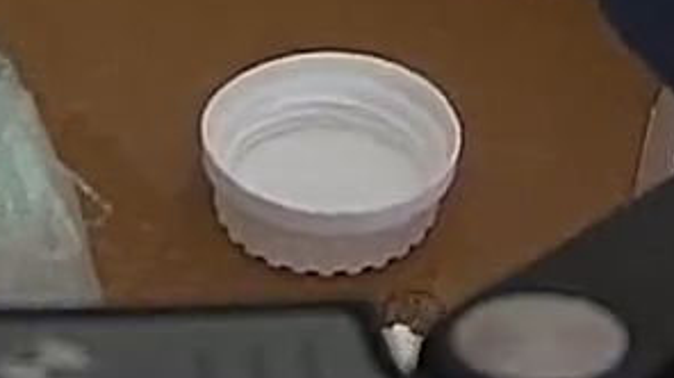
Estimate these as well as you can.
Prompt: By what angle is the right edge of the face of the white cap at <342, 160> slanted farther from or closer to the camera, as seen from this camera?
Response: farther from the camera by 3°

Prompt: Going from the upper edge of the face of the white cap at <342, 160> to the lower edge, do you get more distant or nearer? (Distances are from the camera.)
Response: nearer

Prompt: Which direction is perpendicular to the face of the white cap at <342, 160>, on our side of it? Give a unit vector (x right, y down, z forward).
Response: [0.04, -0.71, -0.70]

